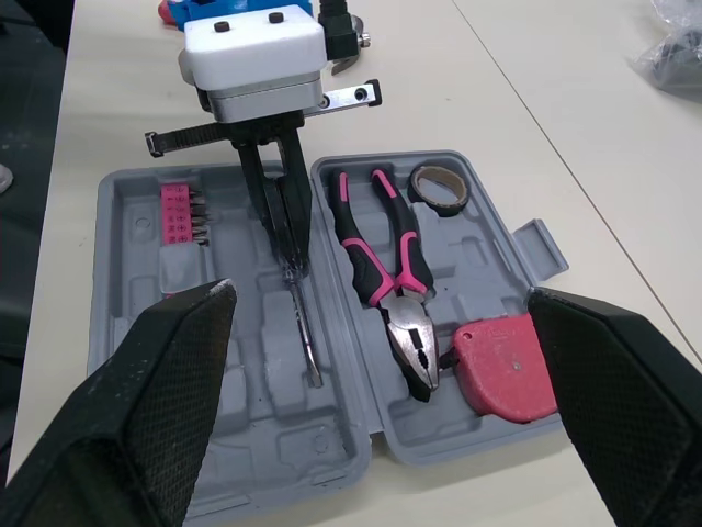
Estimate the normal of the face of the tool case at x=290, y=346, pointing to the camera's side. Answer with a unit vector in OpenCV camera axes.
(0.18, -0.56, -0.81)
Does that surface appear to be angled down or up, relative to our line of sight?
Up
